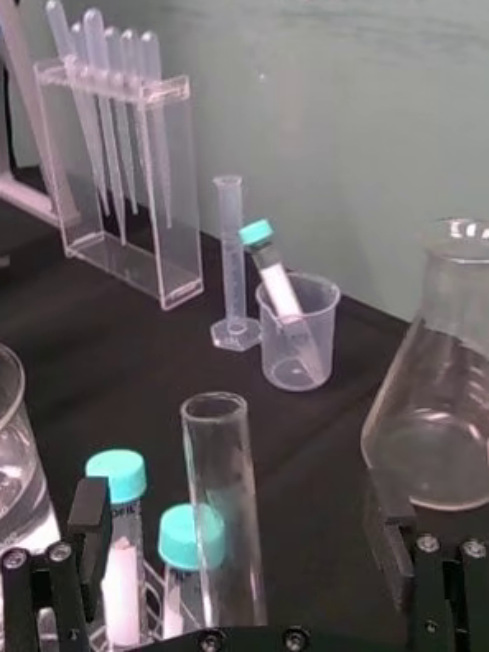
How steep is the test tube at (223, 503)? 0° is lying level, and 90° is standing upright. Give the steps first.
Ends: upper (209, 393); lower (239, 627)
Axis, lower to upper (right, down, forward): (-0.09, -0.89, -0.45)
Up: (-0.04, -0.82, -0.57)
Result: 81 deg
